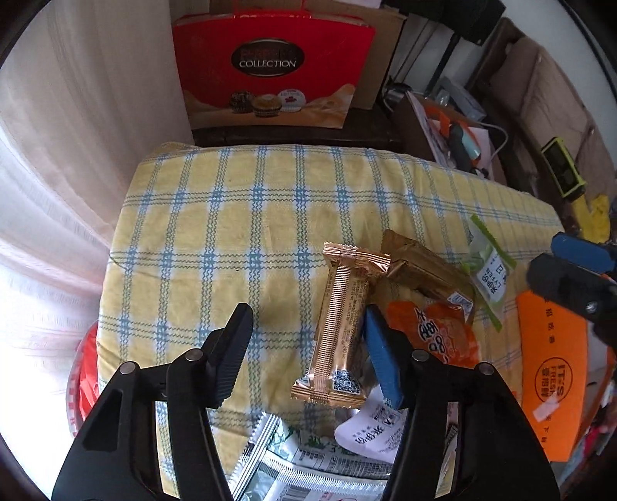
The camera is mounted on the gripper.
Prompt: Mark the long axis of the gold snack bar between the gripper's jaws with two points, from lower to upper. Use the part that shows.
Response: <322, 404> and <355, 246>

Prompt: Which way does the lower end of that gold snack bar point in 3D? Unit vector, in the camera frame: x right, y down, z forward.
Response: x=-0.23, y=0.85, z=-0.46

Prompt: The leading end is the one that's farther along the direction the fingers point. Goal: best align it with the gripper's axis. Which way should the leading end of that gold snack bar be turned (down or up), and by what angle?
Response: Turn it 46 degrees down.

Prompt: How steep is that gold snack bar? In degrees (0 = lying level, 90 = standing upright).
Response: 5 degrees.

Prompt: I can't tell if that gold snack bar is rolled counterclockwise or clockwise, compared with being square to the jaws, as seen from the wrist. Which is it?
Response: Clockwise.

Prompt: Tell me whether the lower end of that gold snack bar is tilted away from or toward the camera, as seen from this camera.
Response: Toward the camera.

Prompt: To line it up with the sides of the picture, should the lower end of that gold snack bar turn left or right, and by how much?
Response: Turn it 12 degrees right.

